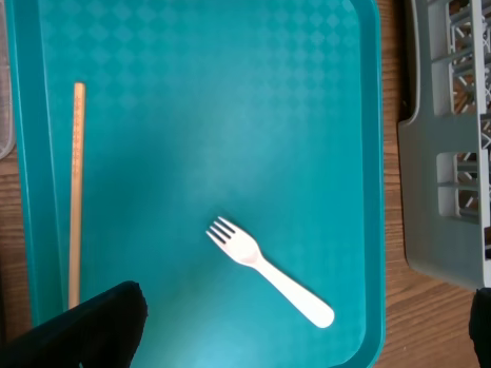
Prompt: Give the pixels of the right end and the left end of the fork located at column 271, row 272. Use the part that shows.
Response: column 331, row 323 and column 212, row 223

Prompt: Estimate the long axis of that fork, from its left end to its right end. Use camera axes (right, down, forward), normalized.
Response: [0.72, 0.67, 0.18]

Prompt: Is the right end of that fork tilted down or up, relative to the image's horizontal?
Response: Down.

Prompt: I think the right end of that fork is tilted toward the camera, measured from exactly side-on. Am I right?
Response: No.

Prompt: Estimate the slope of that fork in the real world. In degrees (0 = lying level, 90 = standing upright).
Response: 0 degrees.

